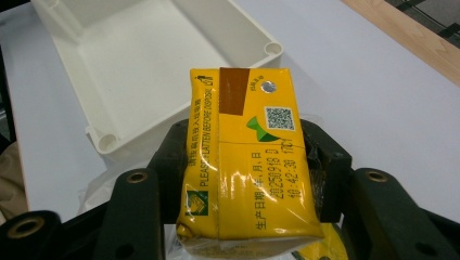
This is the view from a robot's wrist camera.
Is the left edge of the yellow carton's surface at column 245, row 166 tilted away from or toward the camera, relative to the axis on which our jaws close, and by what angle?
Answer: 0 degrees.
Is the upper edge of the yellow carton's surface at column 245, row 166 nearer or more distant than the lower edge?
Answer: More distant.
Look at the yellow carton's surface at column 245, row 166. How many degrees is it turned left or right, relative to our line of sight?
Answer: Right by 4 degrees.
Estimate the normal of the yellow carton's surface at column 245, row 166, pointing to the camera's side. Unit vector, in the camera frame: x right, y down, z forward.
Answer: (0.01, -0.47, -0.88)
